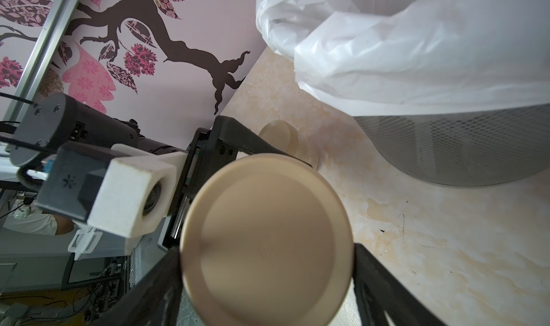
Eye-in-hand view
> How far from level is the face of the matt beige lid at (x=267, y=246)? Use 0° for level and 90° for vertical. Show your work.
Normal (right, down, forward): [0.03, -0.09, -1.00]
Up: [-0.58, -0.30, -0.75]
Result: 41 degrees
